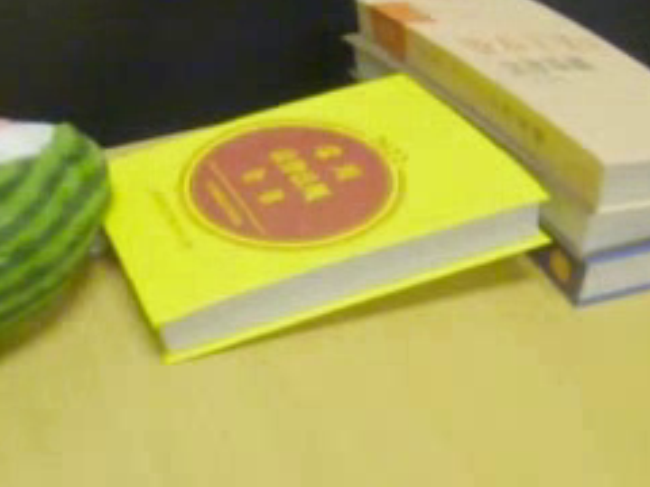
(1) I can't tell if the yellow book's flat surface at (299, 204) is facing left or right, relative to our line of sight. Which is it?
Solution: left
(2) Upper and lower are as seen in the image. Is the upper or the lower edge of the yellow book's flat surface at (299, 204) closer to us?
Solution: the lower edge
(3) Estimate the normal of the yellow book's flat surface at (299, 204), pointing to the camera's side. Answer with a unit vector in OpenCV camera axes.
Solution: (-0.08, -0.72, -0.69)
